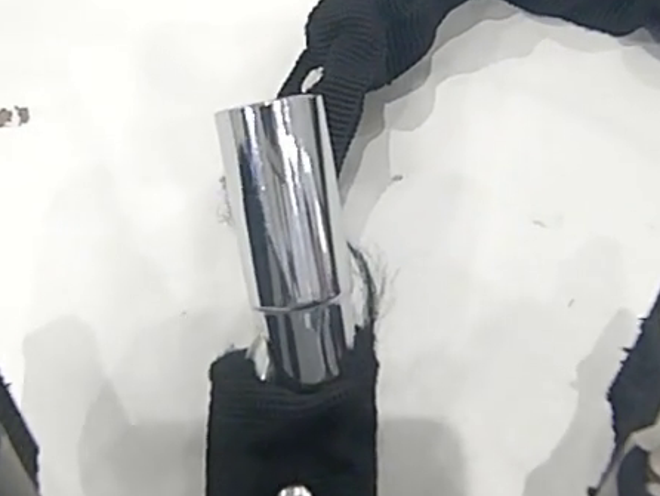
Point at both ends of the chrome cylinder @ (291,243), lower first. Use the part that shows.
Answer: (319,385) and (264,101)
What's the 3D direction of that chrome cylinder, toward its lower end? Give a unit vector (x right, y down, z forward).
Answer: (0.19, 0.98, 0.05)
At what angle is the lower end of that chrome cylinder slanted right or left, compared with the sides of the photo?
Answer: Right by 11°.
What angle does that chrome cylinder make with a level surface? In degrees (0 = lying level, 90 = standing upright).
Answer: 24°.
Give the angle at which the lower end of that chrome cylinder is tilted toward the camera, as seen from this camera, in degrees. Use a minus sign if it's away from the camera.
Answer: -2
